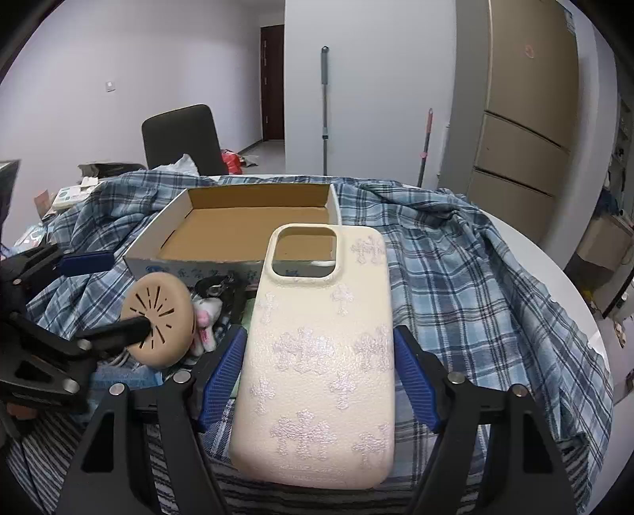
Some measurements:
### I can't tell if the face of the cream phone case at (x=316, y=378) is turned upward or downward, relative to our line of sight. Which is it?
upward

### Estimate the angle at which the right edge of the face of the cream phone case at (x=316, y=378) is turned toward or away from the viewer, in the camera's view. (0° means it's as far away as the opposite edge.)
2 deg toward the viewer

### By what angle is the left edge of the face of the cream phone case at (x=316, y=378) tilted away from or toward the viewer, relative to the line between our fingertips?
3 deg away from the viewer

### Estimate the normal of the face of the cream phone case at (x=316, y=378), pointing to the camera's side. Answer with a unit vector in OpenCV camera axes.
(-0.04, -0.66, -0.75)

